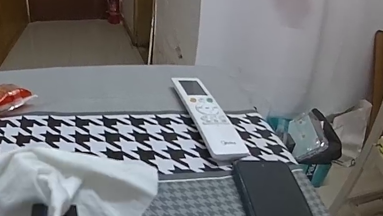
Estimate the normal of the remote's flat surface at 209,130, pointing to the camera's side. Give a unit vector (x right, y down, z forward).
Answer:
(0.16, -0.86, -0.49)
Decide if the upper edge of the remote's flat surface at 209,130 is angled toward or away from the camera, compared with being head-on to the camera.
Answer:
away
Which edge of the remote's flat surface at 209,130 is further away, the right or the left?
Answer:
right
